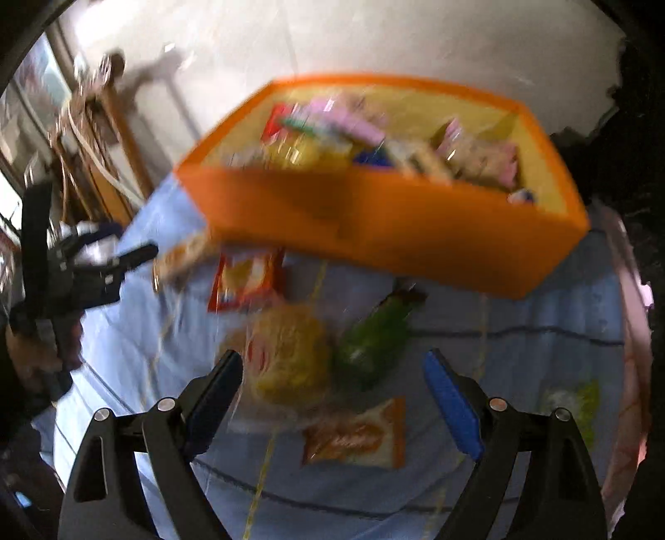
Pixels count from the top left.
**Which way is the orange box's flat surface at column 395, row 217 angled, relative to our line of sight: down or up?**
Down.

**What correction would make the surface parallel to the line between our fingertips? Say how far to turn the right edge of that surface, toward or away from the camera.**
Turn it 16 degrees away from the camera.

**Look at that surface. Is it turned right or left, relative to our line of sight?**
Left.

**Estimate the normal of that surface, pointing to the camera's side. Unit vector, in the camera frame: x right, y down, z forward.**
(-0.28, 0.85, -0.44)

